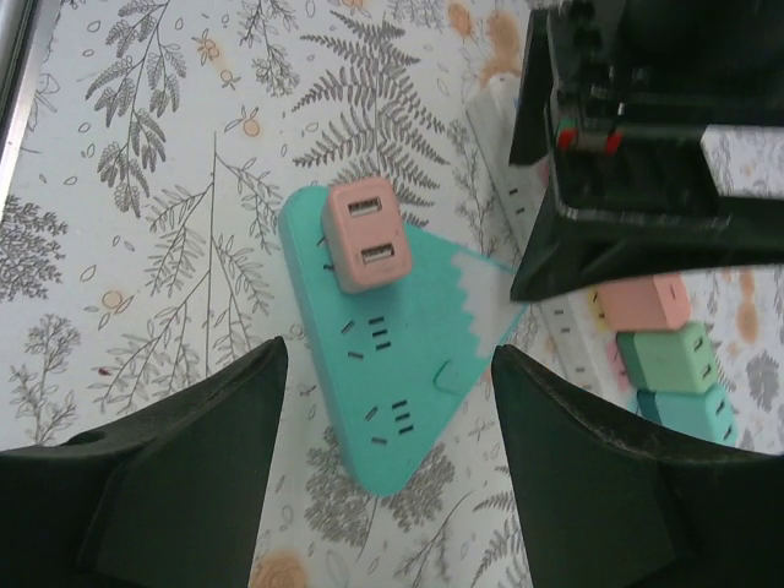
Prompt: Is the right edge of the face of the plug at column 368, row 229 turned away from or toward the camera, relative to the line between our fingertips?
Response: Away from the camera

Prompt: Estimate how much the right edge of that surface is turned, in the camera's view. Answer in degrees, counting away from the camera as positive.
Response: 11

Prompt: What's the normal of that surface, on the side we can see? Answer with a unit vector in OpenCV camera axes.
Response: [0.23, -0.06, -0.97]

